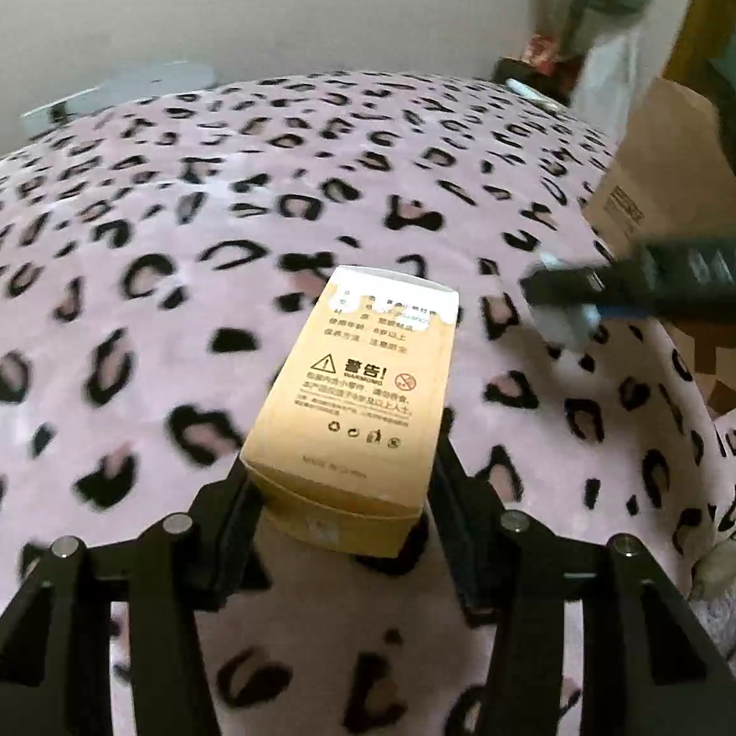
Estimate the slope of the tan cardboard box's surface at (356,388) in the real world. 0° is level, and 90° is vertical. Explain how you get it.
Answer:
Normal (right, down, forward): (0.13, -0.55, -0.83)
Up: (0.16, -0.49, -0.86)
Result: 4 degrees
